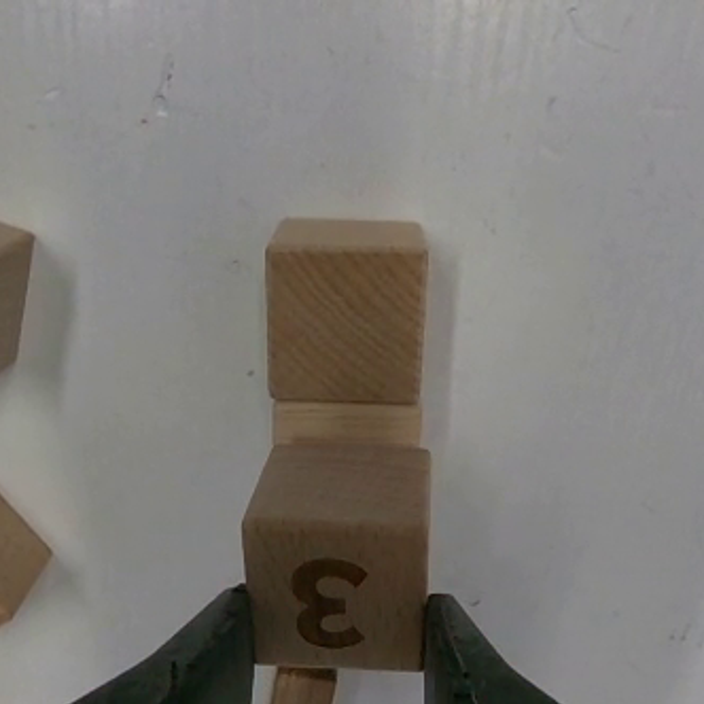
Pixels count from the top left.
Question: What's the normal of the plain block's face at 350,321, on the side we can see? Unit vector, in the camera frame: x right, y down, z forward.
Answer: [-0.03, 0.32, -0.95]

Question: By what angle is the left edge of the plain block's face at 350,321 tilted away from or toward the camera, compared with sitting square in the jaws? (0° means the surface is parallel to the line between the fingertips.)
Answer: 0 deg.

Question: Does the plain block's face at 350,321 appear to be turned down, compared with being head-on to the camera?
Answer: Yep.

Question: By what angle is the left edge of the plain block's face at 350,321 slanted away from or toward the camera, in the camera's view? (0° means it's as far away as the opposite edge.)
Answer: Away from the camera by 2 deg.

